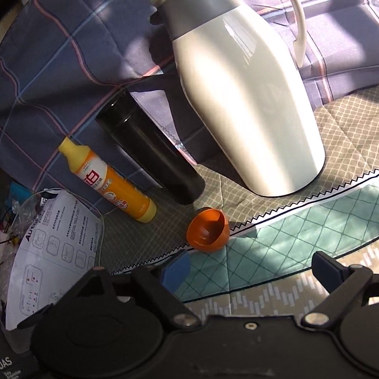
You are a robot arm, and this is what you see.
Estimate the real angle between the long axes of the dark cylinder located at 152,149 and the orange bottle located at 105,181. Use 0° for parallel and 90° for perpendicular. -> 3°
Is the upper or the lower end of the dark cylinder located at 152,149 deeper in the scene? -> lower
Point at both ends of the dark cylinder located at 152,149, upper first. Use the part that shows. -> 108,101 and 198,196
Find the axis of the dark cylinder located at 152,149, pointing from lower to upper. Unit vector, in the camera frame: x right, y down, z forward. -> x=-0.58, y=-0.56, z=-0.59
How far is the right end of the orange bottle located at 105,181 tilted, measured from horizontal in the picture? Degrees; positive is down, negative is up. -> 39
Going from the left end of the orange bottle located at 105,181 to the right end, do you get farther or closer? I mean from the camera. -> farther
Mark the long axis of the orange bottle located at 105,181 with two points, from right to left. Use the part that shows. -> 153,217 and 61,142
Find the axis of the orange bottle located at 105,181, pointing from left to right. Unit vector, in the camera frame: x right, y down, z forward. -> x=0.61, y=0.57, z=0.55
